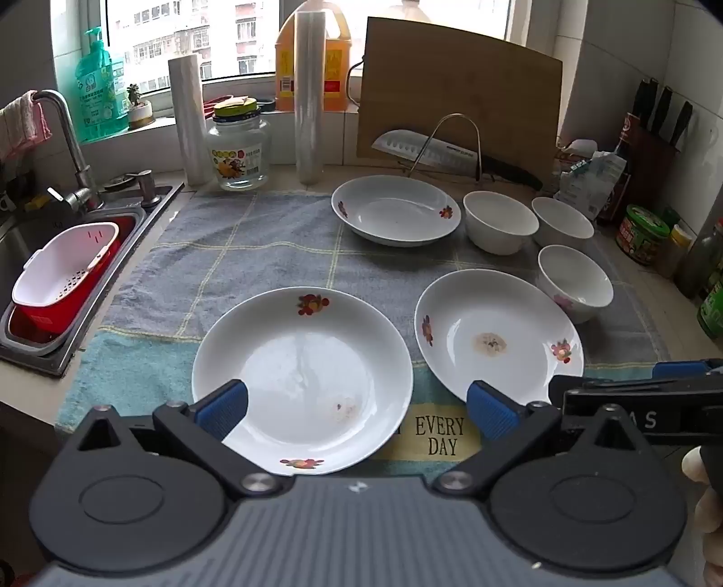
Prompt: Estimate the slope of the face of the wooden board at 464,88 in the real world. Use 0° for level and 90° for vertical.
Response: 72°

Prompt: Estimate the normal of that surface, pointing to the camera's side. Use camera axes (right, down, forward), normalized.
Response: (0.01, 0.44, -0.90)

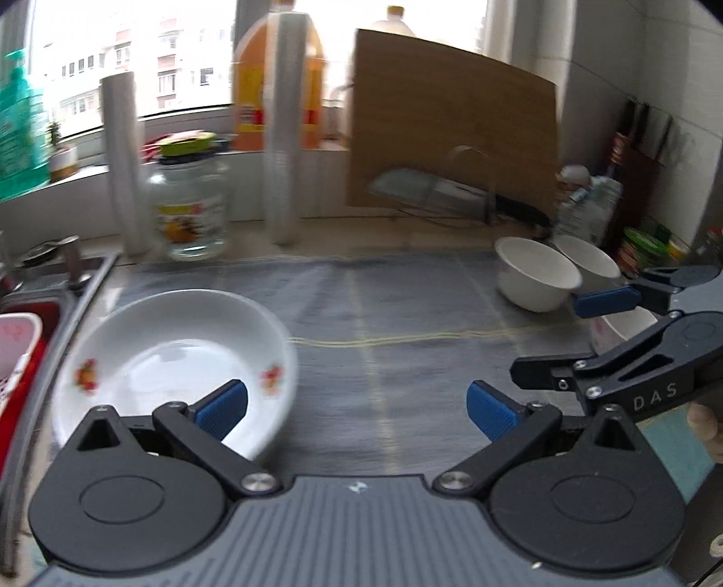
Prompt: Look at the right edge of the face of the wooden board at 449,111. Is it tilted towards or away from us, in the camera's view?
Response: Away

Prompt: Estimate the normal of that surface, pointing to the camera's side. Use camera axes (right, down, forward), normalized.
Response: (0.24, 0.30, -0.92)

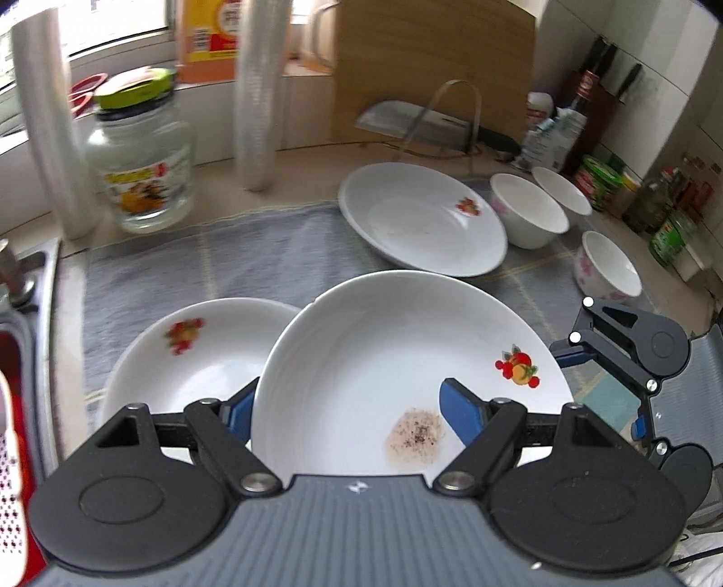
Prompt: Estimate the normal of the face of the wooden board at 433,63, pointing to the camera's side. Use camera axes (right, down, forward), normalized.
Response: (0.50, 0.51, -0.70)

